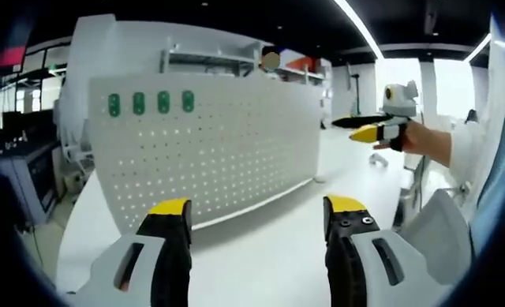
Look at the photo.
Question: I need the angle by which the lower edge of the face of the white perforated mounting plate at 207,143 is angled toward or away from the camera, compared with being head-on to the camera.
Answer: away by 12 degrees

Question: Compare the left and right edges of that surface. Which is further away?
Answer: right

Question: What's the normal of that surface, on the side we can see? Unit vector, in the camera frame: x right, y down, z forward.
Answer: (0.60, 0.23, -0.77)

